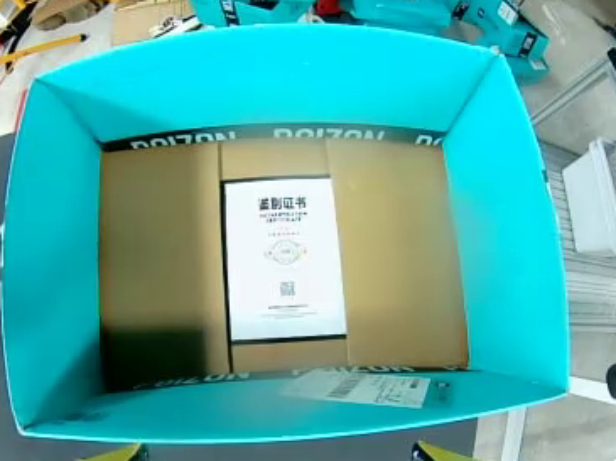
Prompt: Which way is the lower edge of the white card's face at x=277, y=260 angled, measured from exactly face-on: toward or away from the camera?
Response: toward

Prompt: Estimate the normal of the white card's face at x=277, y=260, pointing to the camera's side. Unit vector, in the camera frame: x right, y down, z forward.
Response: x=0.08, y=-0.24, z=-0.97

